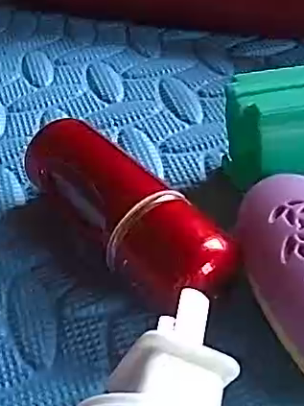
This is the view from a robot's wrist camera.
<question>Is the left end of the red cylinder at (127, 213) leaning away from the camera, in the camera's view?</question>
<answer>Yes.</answer>
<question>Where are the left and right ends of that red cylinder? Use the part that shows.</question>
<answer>(37, 133) and (215, 296)</answer>
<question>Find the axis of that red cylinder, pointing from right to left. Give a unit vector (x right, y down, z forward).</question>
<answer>[-0.62, -0.55, 0.56]</answer>
